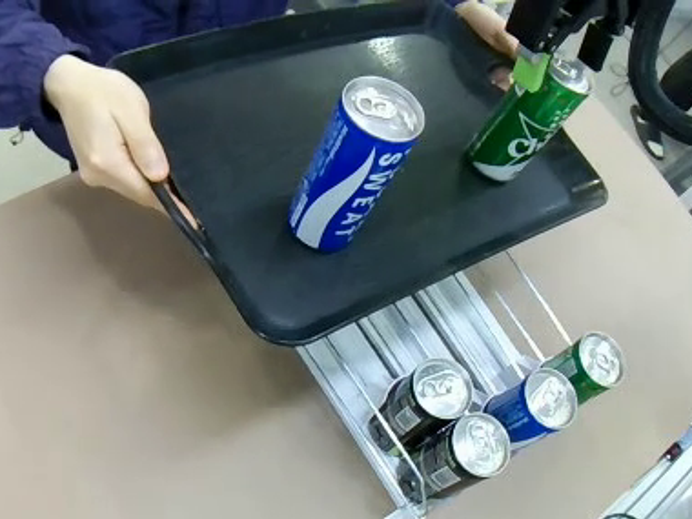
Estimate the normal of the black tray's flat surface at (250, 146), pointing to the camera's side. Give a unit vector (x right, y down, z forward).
[0.30, -0.50, -0.81]
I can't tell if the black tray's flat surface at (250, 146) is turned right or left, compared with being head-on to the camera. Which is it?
right
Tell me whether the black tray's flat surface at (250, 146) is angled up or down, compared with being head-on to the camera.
up
